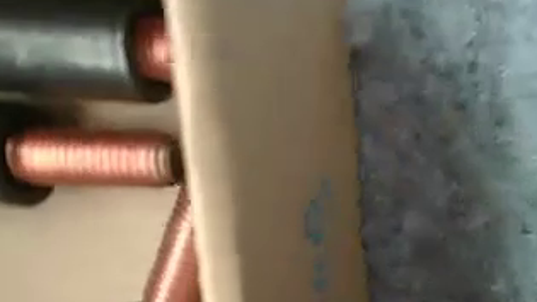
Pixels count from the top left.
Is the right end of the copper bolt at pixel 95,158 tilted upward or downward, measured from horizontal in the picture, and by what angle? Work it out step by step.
Ends: right 180,162; left 4,155
Result: 2 degrees downward
